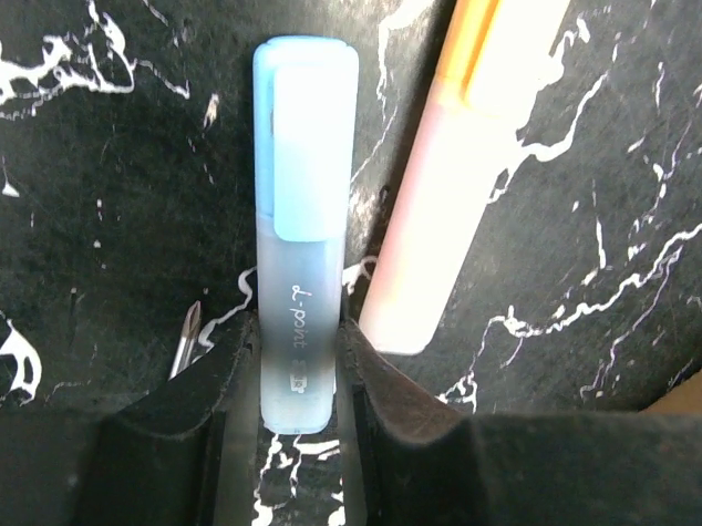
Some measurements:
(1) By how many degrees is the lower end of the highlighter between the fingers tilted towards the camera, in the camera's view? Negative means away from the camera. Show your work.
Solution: Ends: lower (290, 434); upper (312, 36)
Axis, upper to lower (right, down, forward): (-0.10, 0.87, 0.49)
Result: -32
